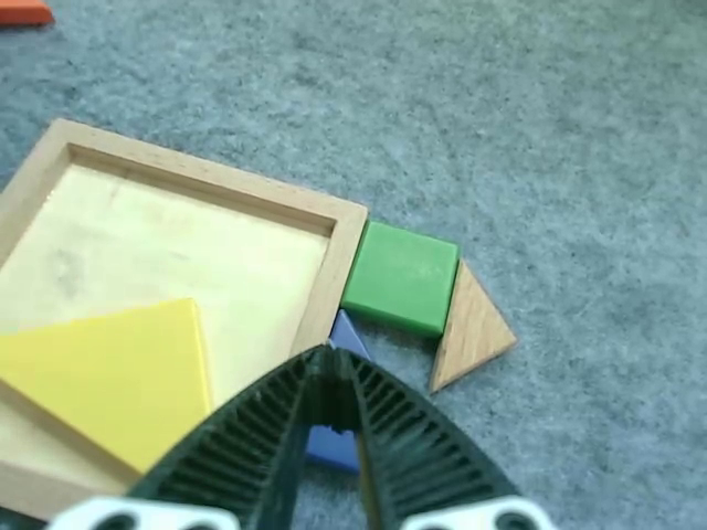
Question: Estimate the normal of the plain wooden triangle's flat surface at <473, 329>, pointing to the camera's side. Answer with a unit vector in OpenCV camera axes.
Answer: x=0.09, y=-0.39, z=-0.92

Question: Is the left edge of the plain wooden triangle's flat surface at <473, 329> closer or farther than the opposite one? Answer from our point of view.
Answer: Closer.

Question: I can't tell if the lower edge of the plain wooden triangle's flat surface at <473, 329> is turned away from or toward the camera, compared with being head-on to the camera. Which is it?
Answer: Toward the camera.

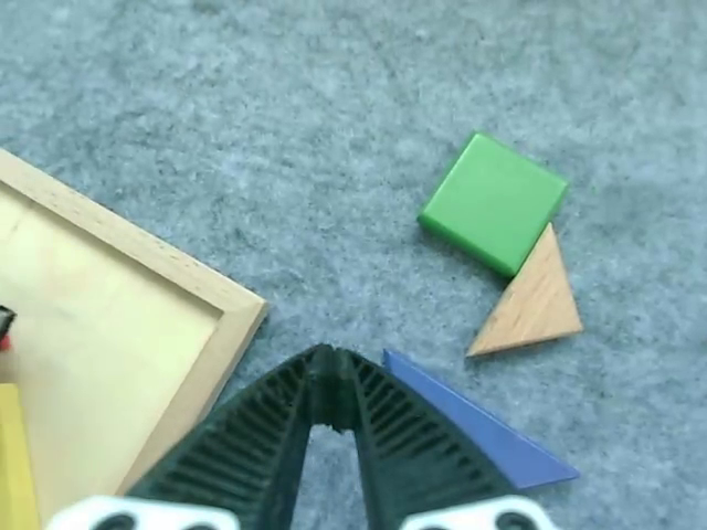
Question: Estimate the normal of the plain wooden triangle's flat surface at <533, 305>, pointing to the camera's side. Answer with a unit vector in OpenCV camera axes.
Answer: x=-0.08, y=-0.19, z=-0.98

